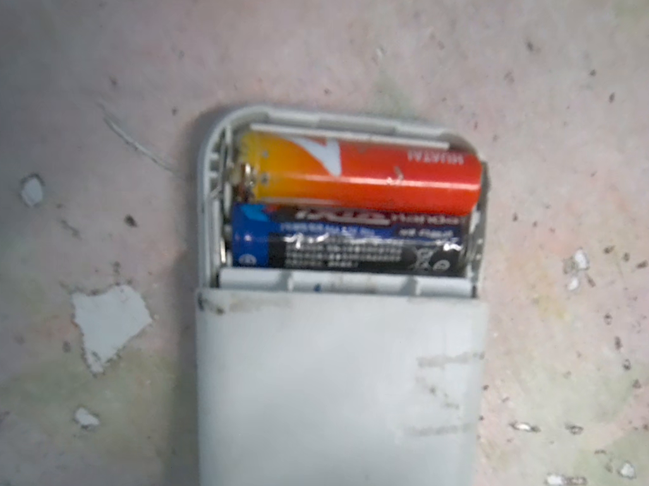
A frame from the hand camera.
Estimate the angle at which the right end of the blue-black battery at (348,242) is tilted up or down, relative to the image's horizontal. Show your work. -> Ends: right (468,246); left (230,238)
Result: 2° down
